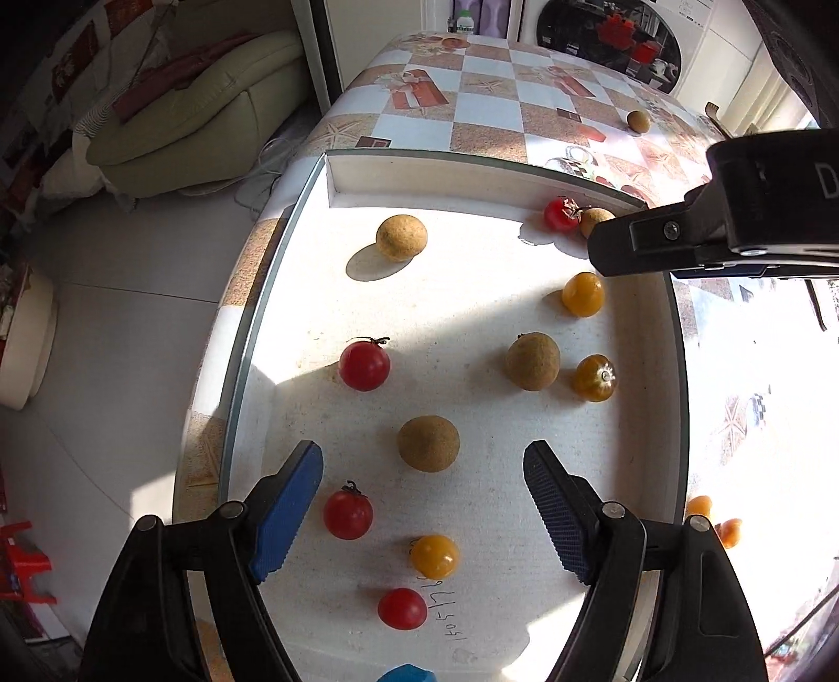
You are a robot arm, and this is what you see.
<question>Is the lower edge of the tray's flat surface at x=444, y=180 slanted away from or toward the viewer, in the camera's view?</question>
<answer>away from the viewer</answer>
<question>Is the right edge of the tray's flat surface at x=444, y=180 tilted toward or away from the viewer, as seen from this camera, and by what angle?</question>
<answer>5 degrees toward the viewer</answer>
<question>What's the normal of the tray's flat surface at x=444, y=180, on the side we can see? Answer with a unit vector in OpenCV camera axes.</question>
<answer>[-0.11, 0.88, -0.46]</answer>
